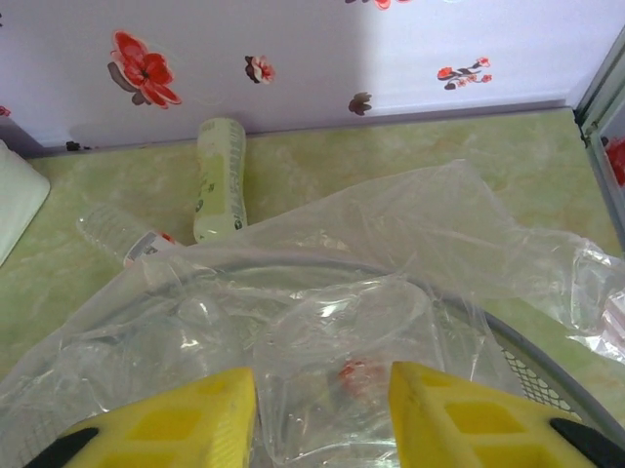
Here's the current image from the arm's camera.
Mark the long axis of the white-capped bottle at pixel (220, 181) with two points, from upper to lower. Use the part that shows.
(222, 117) and (218, 243)
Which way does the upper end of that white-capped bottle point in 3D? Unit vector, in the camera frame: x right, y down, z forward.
[-0.09, -0.88, 0.47]
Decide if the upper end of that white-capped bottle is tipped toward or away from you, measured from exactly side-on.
away from me
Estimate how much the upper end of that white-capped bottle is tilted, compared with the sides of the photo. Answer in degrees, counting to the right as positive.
2
